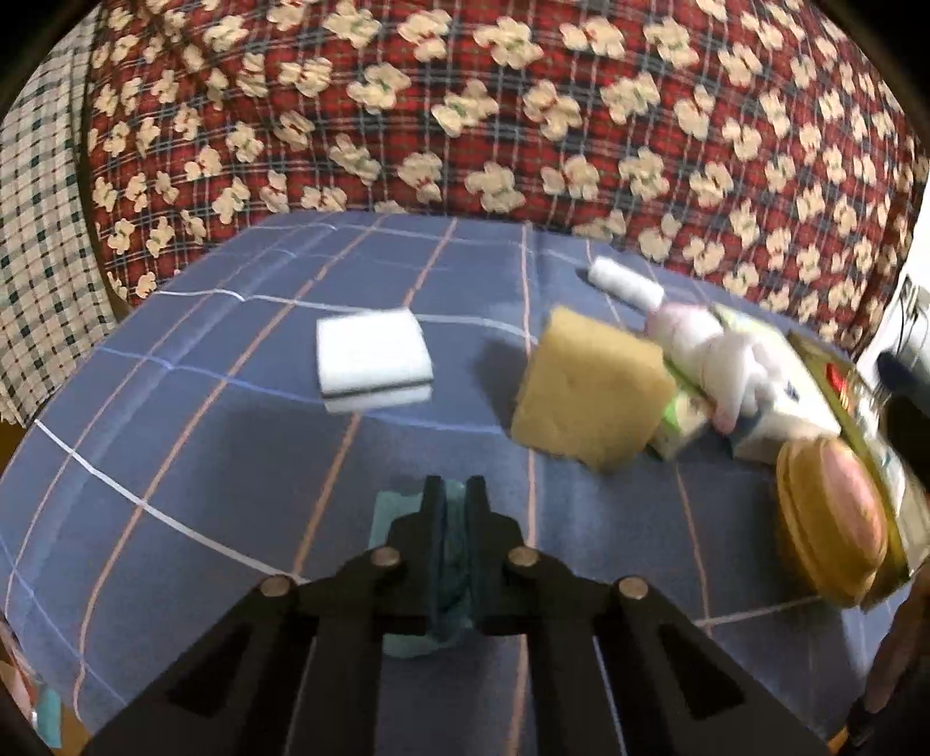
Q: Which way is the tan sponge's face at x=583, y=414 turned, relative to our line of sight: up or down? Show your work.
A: Normal (right, down, forward): x=-0.32, y=0.43, z=-0.84
Result: down
